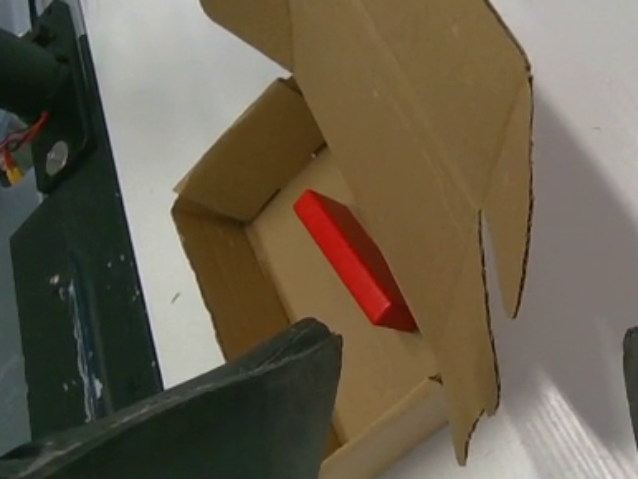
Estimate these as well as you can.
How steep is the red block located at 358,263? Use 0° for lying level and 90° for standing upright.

0 degrees

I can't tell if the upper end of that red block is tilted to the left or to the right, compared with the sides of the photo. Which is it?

left

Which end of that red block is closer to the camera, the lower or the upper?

lower

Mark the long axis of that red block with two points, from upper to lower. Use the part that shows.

309,189 and 405,337

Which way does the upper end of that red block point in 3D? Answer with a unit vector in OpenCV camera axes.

(-0.40, -0.67, 0.62)

